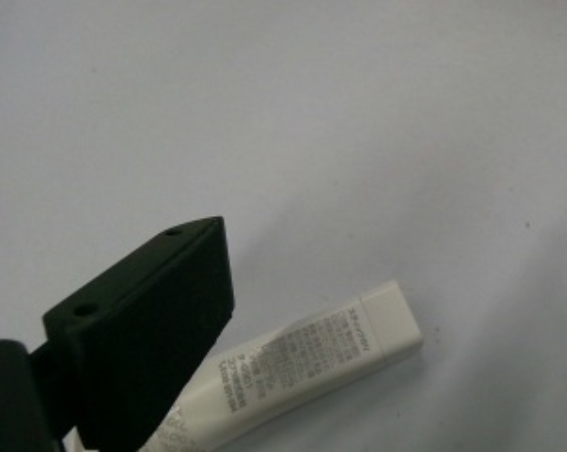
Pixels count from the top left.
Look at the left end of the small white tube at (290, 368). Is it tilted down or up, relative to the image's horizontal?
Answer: Down.
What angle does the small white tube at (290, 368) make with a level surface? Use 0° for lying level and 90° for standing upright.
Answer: 3 degrees.
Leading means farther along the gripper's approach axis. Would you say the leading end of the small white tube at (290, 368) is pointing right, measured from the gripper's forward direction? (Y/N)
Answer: Y
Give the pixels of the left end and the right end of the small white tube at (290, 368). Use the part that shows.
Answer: (139, 439) and (410, 312)
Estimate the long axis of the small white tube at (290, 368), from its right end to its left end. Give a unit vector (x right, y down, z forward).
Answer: [-0.92, 0.39, 0.07]
